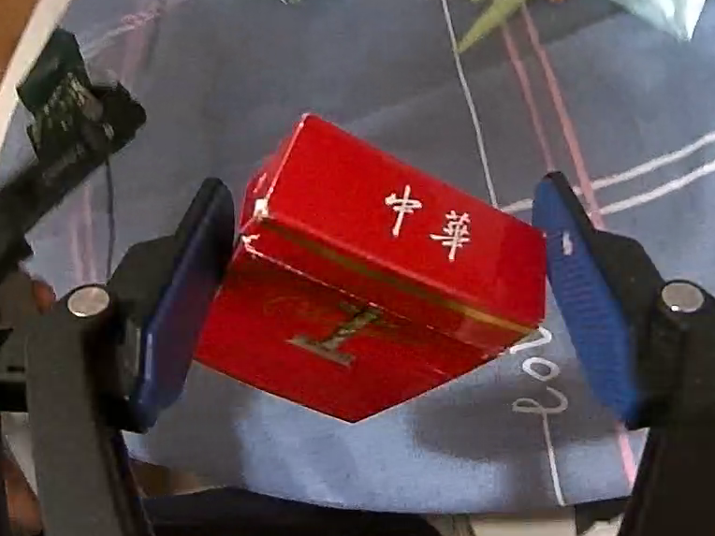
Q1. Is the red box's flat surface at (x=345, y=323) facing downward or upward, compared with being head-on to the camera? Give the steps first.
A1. Normal (right, down, forward): [-0.16, 0.79, -0.59]
Result: down

